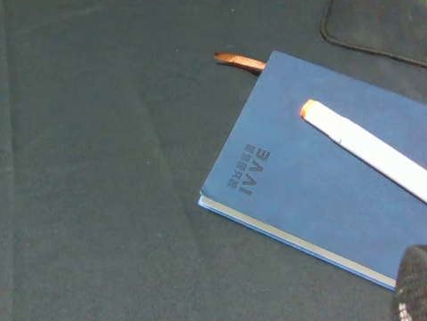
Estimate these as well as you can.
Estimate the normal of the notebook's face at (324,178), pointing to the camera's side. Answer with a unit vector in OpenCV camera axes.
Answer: x=0.11, y=-0.52, z=-0.85
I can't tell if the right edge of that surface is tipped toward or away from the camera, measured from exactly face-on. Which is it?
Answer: Away
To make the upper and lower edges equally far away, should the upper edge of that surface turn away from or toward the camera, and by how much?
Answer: Turn it 31° toward the camera
